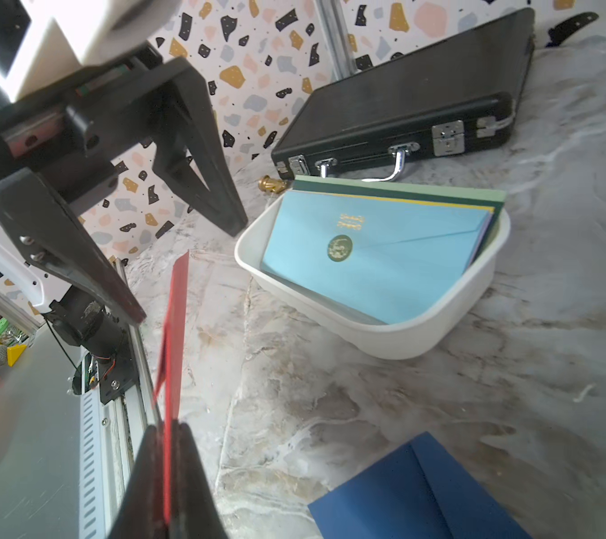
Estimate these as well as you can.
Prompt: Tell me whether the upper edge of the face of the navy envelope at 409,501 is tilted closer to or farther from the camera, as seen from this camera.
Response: Farther.

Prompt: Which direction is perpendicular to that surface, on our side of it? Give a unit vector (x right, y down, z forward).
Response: [-0.32, -0.65, -0.69]

